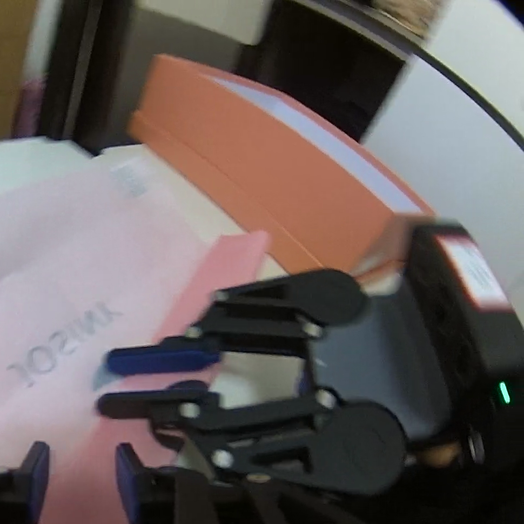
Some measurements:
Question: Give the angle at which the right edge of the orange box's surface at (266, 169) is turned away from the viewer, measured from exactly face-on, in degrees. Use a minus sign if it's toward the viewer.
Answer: -31

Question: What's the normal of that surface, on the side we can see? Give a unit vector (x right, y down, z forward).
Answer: (-0.53, 0.13, -0.84)

